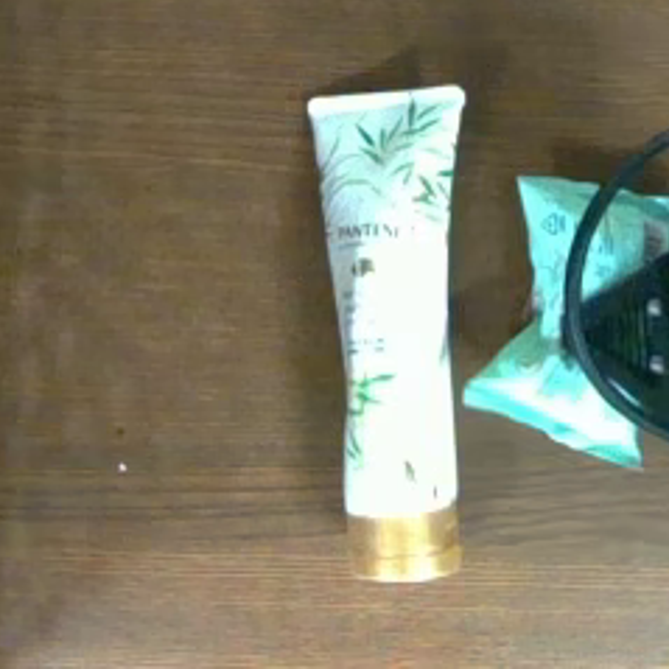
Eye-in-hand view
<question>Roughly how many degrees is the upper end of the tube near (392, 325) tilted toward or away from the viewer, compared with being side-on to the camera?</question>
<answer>Away from the viewer by 2 degrees.</answer>
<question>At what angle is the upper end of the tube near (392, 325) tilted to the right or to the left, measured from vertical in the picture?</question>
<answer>To the left by 2 degrees.</answer>
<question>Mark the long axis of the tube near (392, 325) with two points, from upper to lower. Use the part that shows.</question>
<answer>(385, 90) and (400, 581)</answer>
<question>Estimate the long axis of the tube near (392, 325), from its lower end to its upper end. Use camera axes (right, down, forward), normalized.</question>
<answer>(-0.03, -1.00, 0.02)</answer>
